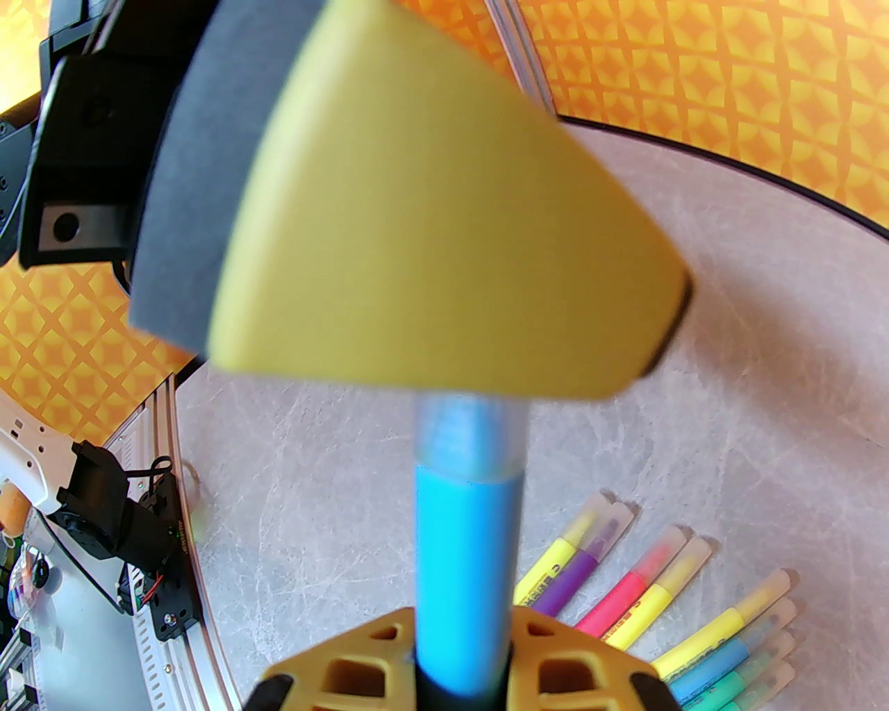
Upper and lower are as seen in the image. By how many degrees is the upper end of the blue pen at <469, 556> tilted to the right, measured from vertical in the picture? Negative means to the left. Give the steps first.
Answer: Ends: upper <475, 395>; lower <461, 710>
Result: 3
